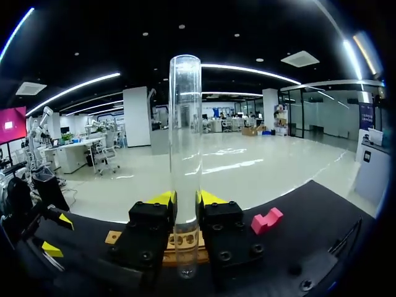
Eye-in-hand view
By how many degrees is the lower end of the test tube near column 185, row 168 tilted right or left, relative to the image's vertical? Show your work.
Ends: lower column 188, row 278; upper column 184, row 55
Result: 1 degree right
